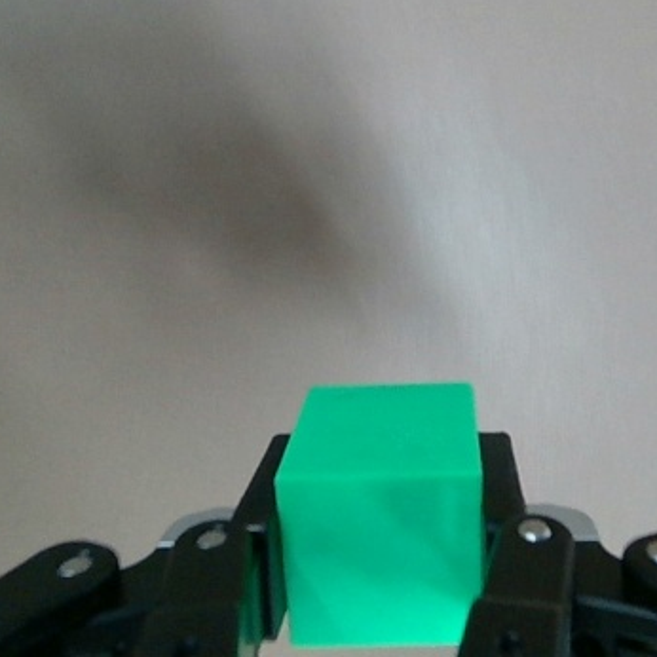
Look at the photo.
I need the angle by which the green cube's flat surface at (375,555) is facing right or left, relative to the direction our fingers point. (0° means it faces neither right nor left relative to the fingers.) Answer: 1° left.
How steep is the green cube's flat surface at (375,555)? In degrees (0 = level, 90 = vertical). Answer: 7°.
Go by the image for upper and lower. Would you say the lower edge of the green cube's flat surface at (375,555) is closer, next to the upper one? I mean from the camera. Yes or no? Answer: No.
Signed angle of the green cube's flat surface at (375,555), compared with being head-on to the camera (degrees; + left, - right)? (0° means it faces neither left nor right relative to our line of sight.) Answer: 6
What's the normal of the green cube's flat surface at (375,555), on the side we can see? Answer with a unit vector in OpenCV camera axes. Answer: [-0.16, 0.26, -0.95]
